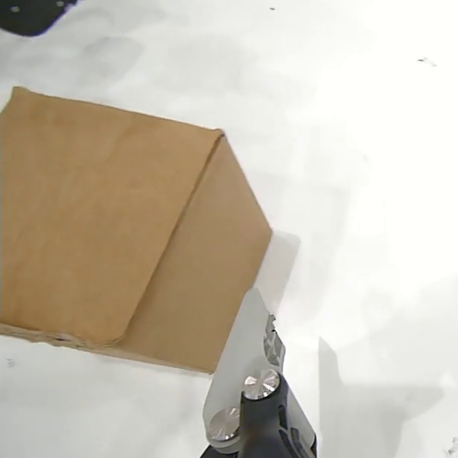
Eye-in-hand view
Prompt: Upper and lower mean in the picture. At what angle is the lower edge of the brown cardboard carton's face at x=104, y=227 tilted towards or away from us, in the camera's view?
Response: Towards by 27 degrees.

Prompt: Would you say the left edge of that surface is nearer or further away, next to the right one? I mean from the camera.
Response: Further away.

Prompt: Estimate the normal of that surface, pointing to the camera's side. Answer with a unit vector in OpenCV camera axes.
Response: x=-0.29, y=-0.40, z=-0.87

